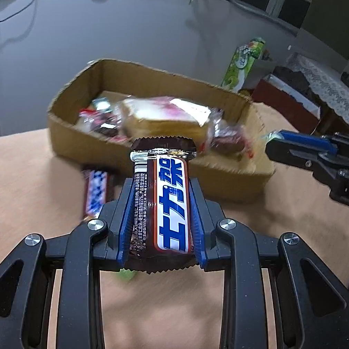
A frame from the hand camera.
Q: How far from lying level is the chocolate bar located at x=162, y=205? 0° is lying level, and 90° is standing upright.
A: 5°
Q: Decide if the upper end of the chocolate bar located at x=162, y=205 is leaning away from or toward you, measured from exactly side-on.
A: away
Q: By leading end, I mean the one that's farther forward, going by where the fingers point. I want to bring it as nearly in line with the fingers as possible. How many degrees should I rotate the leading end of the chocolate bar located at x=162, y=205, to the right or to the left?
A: 0°
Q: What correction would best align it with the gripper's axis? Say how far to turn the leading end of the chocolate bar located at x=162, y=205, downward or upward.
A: turn it down by 32°
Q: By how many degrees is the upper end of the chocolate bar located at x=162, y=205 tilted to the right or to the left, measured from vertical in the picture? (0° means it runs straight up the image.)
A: 0°
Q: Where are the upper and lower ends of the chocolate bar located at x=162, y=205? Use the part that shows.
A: x=161, y=137 and x=162, y=272
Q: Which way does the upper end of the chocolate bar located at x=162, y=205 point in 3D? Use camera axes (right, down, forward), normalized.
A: [-0.04, -0.86, 0.51]
